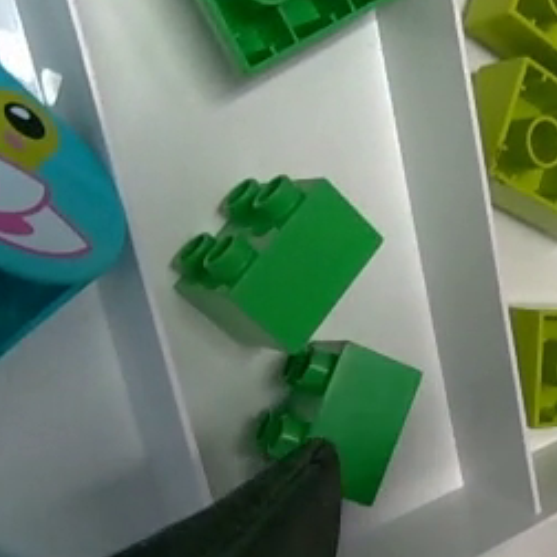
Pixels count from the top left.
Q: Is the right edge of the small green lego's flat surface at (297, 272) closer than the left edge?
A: No
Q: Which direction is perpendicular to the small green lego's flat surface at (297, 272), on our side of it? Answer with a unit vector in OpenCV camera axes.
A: [0.41, 0.03, -0.91]
